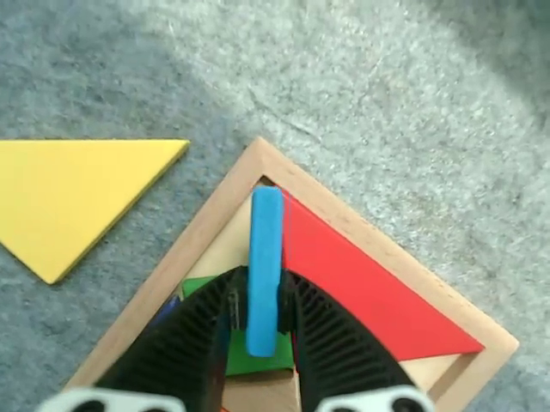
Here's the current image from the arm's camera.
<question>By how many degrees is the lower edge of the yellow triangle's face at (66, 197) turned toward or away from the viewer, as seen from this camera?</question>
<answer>away from the viewer by 6°</answer>
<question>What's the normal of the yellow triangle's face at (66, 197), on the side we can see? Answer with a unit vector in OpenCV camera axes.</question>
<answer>x=0.02, y=0.11, z=-0.99</answer>
